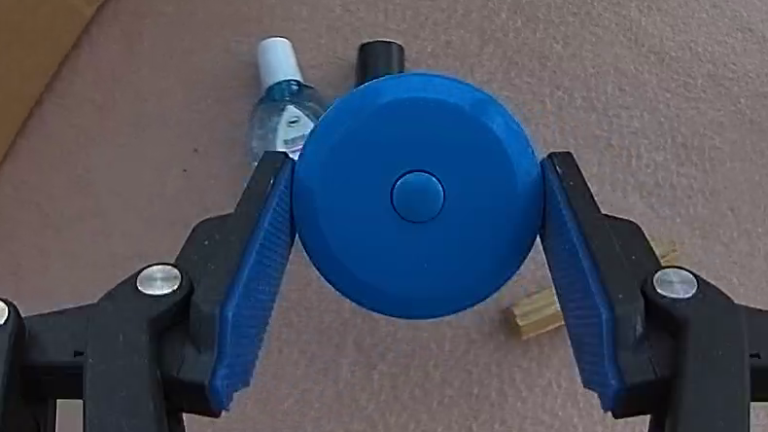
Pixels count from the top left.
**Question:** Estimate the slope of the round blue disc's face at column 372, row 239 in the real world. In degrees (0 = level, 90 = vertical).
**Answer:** 17°

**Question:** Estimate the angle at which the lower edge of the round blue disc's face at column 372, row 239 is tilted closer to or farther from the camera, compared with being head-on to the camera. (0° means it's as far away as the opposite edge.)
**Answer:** Farther from the camera by 10°

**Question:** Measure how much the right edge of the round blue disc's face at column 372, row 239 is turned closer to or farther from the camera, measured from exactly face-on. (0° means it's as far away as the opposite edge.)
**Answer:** Closer to the camera by 6°

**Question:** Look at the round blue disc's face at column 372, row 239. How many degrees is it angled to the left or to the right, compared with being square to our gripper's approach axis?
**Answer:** To the left by 2°

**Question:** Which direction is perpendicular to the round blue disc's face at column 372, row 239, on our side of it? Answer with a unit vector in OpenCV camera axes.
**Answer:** [-0.09, 0.14, -0.99]

